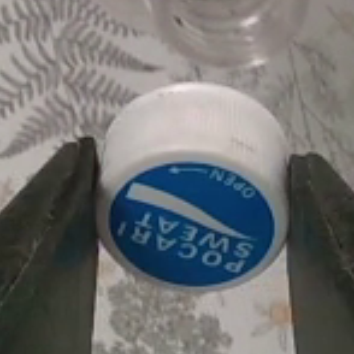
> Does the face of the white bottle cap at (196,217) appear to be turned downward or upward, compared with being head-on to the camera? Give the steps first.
Normal (right, down, forward): x=-0.02, y=0.60, z=-0.80
Result: downward
